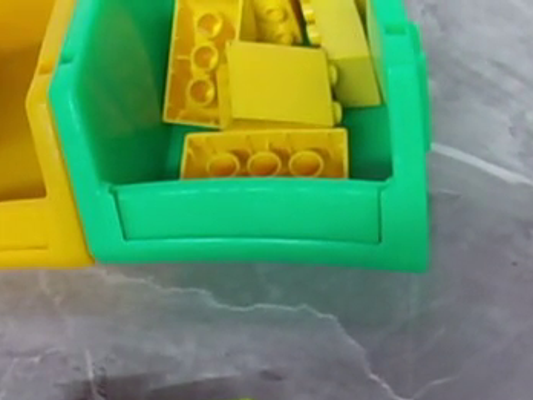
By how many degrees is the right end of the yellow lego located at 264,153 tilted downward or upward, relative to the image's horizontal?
1 degree upward
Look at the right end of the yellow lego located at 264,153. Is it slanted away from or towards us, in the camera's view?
Towards us
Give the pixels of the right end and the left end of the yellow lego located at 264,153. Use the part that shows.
349,153 and 178,156
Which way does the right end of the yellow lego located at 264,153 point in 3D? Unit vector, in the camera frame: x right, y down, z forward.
x=0.97, y=-0.04, z=-0.23
